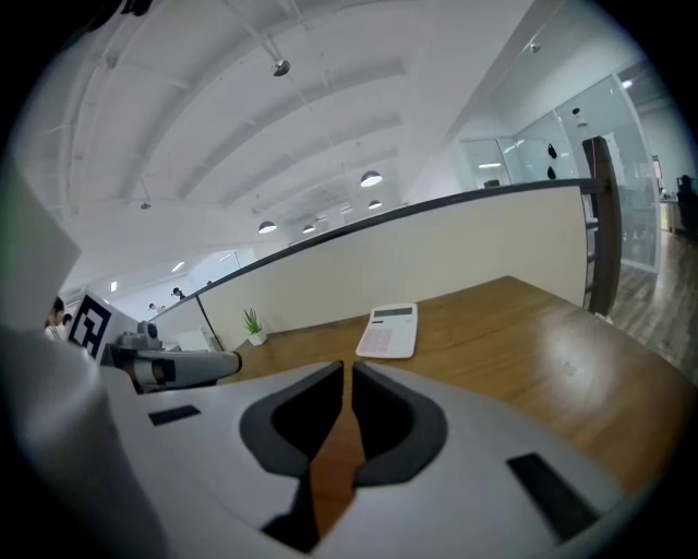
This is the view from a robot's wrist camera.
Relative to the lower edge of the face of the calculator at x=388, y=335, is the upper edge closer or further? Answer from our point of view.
Further
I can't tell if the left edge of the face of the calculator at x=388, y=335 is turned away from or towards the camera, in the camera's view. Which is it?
Away
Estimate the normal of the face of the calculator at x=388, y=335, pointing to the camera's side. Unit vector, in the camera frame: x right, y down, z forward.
(-0.39, -0.84, -0.38)
